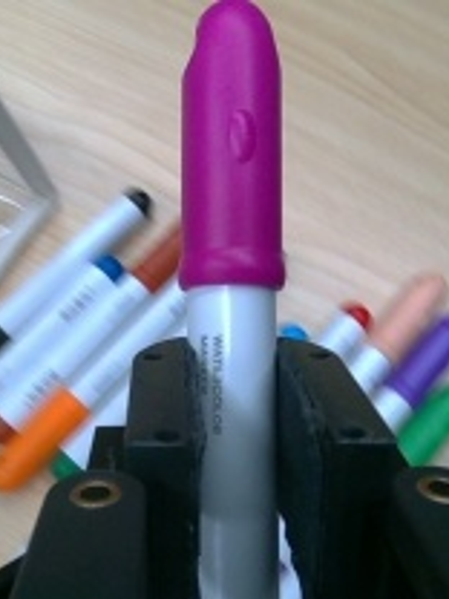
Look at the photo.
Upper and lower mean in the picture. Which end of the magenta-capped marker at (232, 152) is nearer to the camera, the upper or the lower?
lower
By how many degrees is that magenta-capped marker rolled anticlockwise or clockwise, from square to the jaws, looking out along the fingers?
clockwise by 2°
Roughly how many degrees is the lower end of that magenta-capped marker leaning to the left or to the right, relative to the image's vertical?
left by 2°
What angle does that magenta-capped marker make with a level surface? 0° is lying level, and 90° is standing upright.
16°
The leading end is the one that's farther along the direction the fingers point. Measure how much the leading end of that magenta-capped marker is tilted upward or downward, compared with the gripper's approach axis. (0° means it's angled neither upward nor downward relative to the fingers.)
up by 69°
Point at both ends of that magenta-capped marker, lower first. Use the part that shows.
(227, 287) and (237, 1)
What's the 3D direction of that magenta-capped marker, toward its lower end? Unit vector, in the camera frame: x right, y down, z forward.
x=-0.03, y=0.99, z=-0.12
